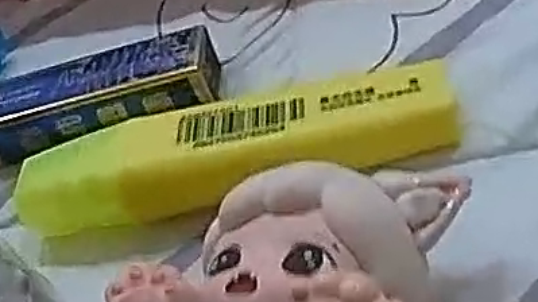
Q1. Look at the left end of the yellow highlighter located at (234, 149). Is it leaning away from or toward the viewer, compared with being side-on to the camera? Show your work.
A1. Ends: left (14, 205); right (455, 94)
Axis, right to left (right, down, forward): (-0.95, 0.24, 0.18)
Result: away

